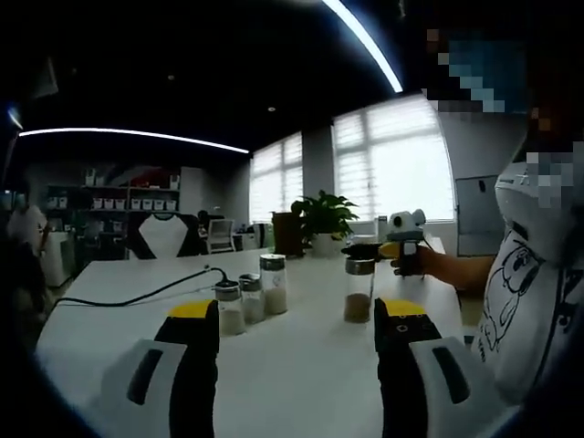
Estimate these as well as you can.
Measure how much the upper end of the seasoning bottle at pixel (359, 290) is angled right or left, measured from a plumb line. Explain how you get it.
Ends: upper (360, 257); lower (356, 322)
Axis, lower to upper (right, down, forward): [-0.04, -1.00, -0.06]
Up: [-0.01, -1.00, 0.02]
Result: 0 degrees
